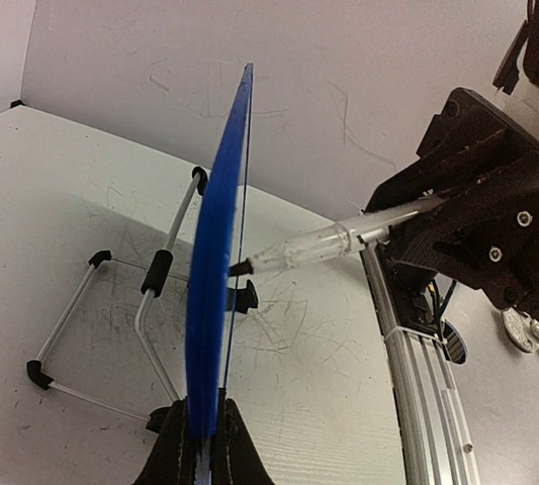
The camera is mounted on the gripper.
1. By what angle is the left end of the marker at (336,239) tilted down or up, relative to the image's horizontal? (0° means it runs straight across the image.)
Down by 19 deg.
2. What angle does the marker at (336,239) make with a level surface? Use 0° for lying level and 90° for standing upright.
24 deg.
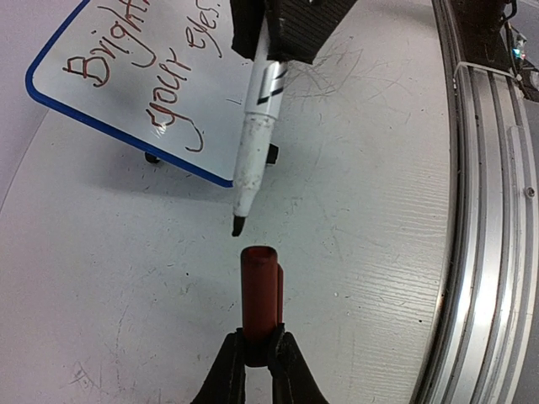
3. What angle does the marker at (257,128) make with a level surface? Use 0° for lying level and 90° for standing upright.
29 deg.
